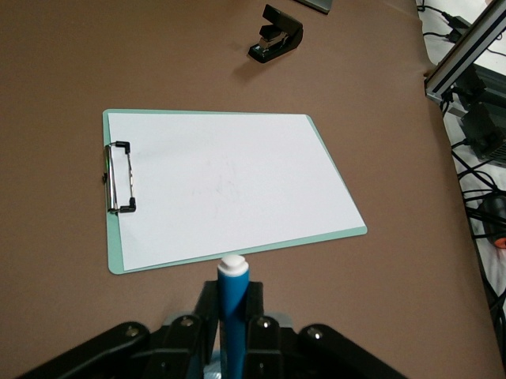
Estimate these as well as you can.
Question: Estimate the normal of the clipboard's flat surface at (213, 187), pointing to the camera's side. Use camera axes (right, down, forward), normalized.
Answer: [0.29, -0.57, -0.77]

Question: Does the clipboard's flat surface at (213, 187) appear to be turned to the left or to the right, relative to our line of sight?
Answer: Right

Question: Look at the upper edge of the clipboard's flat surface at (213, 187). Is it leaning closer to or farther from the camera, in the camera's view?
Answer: Farther

